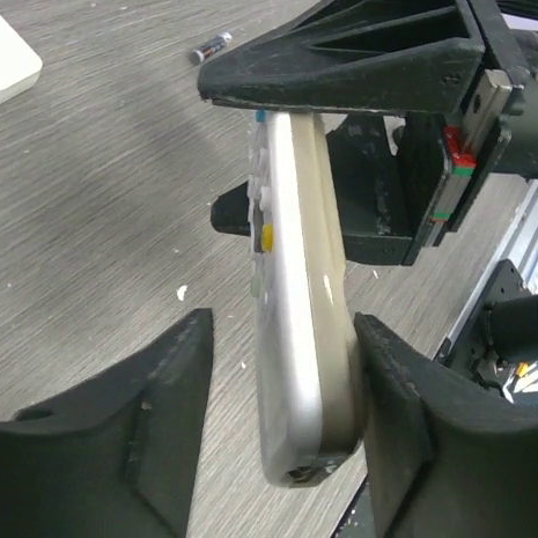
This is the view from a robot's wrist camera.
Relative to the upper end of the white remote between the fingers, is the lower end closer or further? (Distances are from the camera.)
Closer
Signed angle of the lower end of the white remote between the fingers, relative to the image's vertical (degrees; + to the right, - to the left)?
5
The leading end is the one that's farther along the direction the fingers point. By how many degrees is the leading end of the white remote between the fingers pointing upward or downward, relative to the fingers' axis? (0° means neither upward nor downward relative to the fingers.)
12° up
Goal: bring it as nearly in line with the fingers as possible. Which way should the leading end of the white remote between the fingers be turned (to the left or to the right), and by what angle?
Turn it 4° right
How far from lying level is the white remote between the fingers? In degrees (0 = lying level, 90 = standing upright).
9°
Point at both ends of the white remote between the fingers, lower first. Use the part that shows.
x=315, y=485 and x=285, y=110
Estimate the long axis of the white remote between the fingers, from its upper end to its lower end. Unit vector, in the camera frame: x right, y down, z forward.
x=0.04, y=0.89, z=-0.46
